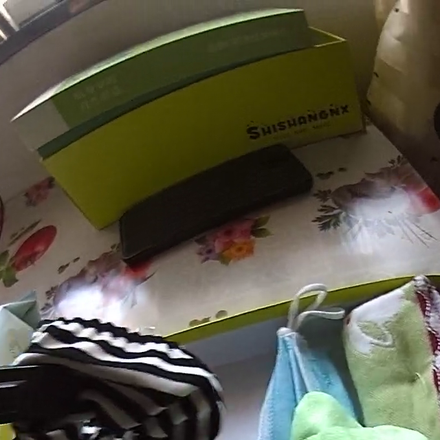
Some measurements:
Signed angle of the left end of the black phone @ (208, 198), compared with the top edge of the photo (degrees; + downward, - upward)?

24

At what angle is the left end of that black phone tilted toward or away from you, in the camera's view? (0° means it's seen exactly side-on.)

Away by 2 degrees

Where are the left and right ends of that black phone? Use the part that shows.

(115, 245) and (304, 160)

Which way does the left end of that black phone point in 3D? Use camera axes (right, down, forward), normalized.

[-0.90, 0.43, 0.03]

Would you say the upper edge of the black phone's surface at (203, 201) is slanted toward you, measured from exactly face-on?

Nope

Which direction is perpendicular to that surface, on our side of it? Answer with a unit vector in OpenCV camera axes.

[-0.36, -0.72, -0.60]

